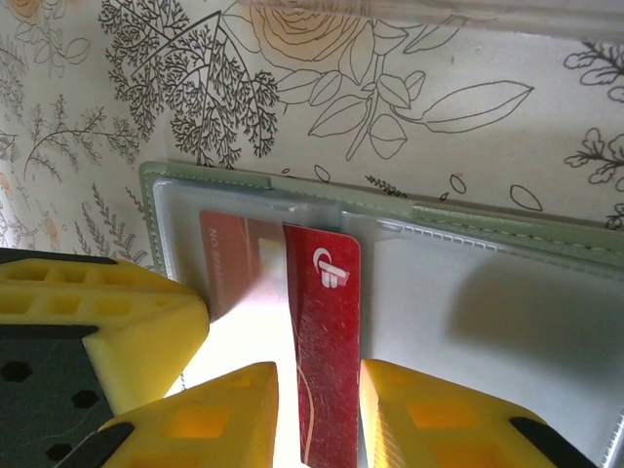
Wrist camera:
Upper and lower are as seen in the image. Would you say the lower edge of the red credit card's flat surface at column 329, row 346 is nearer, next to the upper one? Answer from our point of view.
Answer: Nope
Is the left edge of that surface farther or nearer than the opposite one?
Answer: Farther
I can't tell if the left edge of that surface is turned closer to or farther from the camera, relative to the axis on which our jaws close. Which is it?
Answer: Farther
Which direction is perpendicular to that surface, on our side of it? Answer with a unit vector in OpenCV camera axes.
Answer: x=-0.56, y=0.29, z=-0.78
